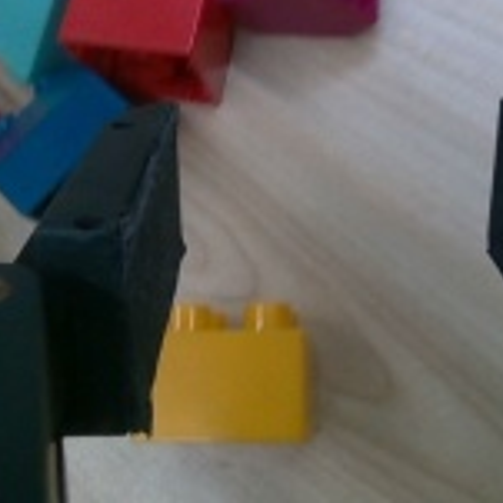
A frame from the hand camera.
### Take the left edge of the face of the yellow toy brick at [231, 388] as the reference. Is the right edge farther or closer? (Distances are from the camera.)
closer

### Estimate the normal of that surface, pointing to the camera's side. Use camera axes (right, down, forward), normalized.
[-0.14, -0.03, -0.99]

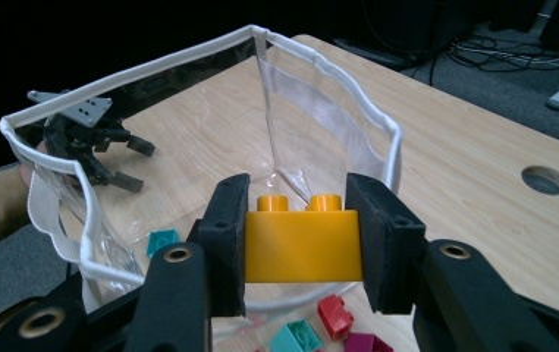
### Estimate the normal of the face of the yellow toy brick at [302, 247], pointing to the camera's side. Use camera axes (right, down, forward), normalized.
[0.03, -0.18, -0.98]

